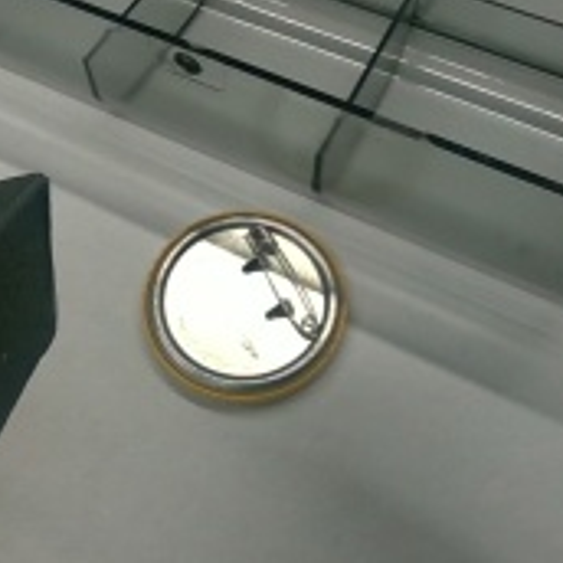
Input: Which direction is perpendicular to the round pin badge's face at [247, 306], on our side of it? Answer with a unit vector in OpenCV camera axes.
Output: [0.03, -0.41, -0.91]
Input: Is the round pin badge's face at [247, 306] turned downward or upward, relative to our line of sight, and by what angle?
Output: 23 degrees upward.
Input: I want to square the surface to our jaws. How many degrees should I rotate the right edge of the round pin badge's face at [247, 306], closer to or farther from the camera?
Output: Turn it 1 degree farther from the camera.
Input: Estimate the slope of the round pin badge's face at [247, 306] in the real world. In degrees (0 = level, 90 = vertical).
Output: 0 degrees.
